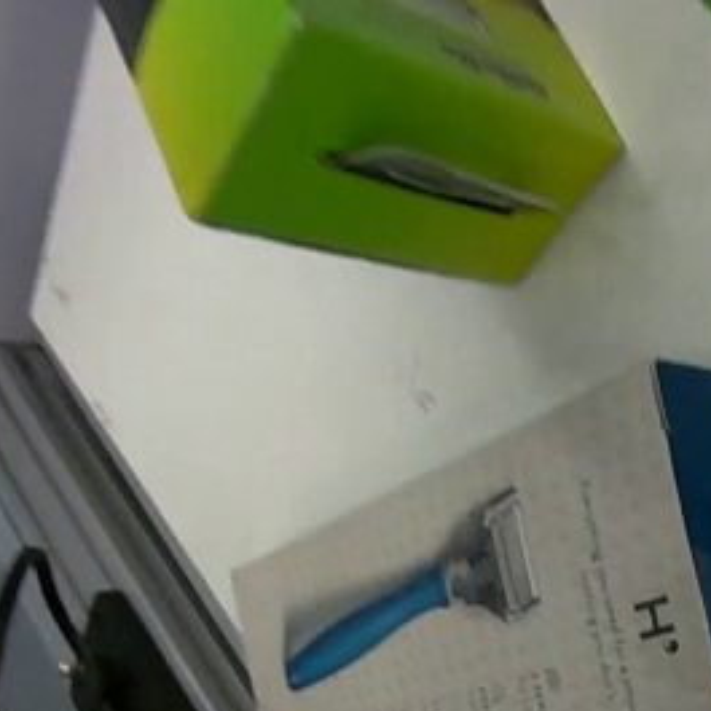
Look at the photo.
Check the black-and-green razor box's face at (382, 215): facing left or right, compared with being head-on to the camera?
right
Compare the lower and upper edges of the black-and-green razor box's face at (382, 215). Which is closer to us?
the upper edge
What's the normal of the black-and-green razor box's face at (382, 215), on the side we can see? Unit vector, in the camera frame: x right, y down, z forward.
(0.32, 0.74, -0.59)
